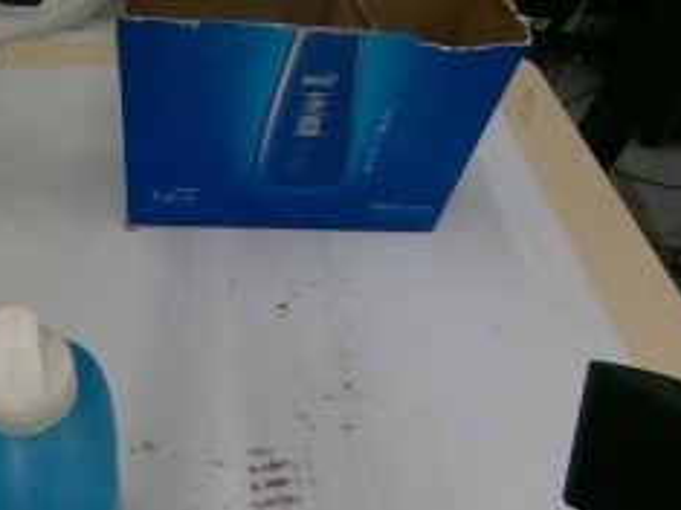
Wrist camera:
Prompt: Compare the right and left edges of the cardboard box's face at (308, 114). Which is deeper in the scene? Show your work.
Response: Normal (right, down, forward): x=0.15, y=0.74, z=-0.66
Result: right

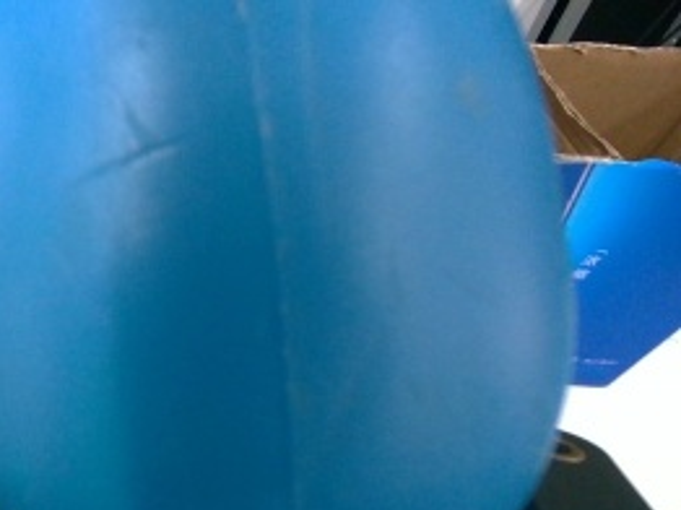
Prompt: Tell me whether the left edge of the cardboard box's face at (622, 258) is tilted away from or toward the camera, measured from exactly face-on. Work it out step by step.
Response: Normal (right, down, forward): x=0.14, y=0.71, z=-0.69
Result: toward

